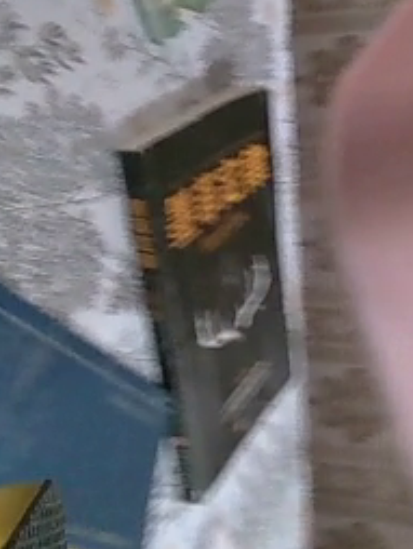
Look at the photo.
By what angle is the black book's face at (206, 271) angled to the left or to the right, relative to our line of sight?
61° right
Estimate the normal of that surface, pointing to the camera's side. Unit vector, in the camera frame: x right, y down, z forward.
x=0.88, y=0.07, z=-0.48
